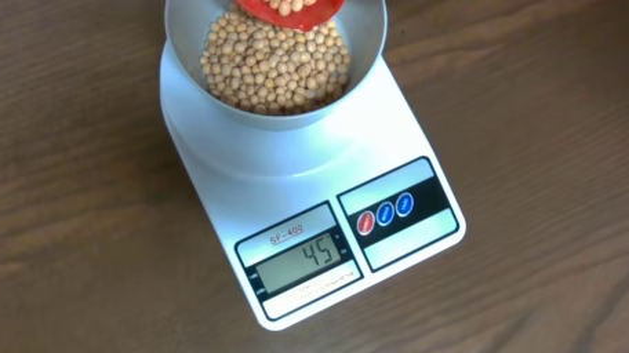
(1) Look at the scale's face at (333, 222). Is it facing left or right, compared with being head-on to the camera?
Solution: right
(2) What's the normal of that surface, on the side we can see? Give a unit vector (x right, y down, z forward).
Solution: (0.14, -0.22, -0.96)
